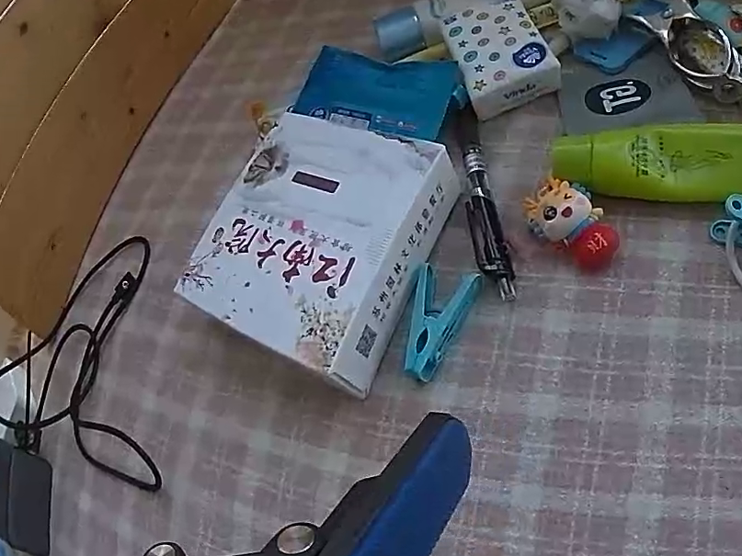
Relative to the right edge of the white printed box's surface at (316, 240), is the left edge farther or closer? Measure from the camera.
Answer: farther
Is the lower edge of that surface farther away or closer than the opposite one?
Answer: closer
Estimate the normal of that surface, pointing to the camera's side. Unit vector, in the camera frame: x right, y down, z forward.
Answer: x=-0.40, y=-0.45, z=-0.80
